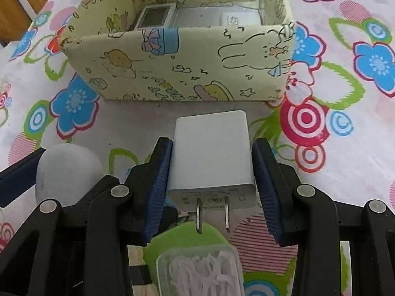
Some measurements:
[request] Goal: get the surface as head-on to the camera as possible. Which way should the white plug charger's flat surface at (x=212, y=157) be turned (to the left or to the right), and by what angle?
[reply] turn it 10 degrees to the right
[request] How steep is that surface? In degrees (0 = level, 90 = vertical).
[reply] 16 degrees
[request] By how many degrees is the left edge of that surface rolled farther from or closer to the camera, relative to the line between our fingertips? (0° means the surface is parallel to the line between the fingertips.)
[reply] 9 degrees farther from the camera
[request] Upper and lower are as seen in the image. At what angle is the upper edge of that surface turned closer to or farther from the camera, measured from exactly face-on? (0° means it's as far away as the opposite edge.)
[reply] 33 degrees farther from the camera
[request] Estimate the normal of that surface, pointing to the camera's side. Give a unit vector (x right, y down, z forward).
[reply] (-0.20, -0.58, -0.79)
